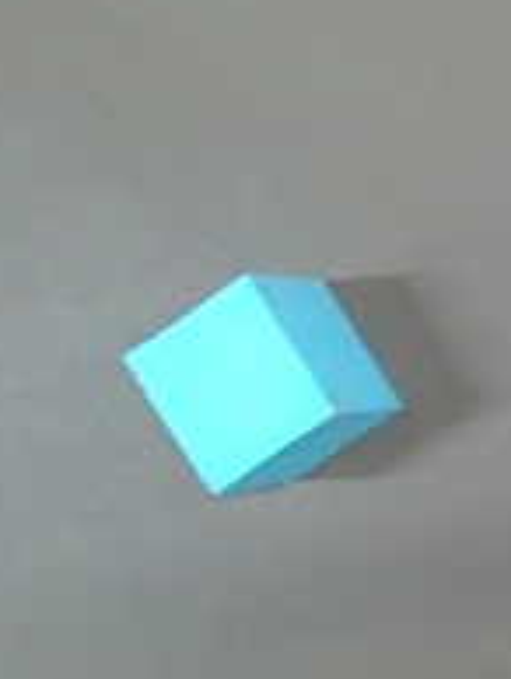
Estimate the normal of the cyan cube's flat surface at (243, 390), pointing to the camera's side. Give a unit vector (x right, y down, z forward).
(-0.47, 0.01, -0.88)
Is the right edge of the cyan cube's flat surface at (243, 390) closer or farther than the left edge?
Closer
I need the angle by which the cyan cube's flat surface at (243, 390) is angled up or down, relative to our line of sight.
Down by 3°
